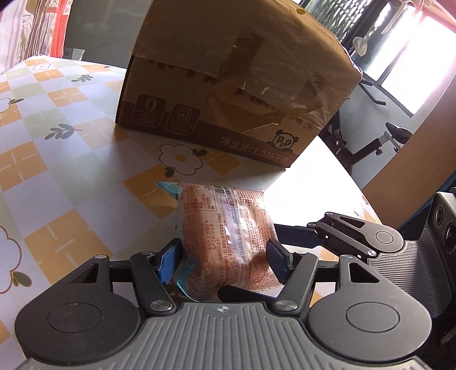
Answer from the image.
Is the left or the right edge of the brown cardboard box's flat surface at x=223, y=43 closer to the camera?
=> Left.
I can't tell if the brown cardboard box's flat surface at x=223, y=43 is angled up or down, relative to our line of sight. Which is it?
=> Down.
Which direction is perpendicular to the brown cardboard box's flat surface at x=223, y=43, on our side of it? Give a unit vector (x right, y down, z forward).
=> x=0.21, y=0.75, z=-0.63
